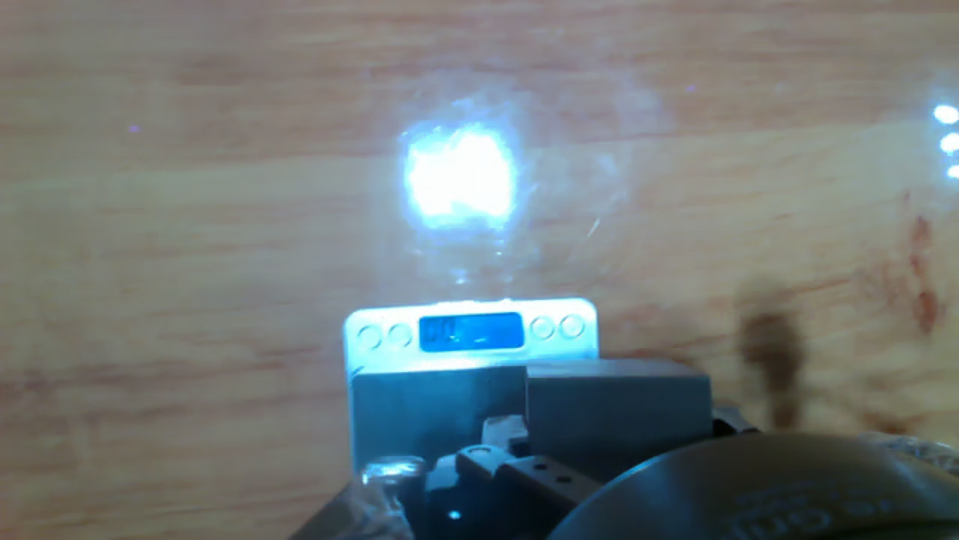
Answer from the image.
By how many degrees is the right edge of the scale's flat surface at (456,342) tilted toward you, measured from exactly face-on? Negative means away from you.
3
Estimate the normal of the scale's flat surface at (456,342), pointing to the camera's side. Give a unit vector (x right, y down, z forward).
(-0.01, -0.11, -0.99)
